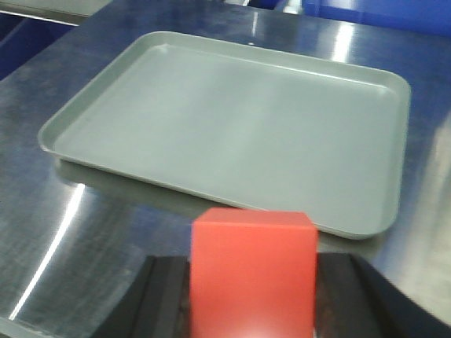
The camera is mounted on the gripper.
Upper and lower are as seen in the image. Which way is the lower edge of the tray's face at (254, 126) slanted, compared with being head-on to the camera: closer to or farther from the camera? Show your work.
Normal (right, down, forward): [-0.10, -0.67, -0.74]
Result: closer
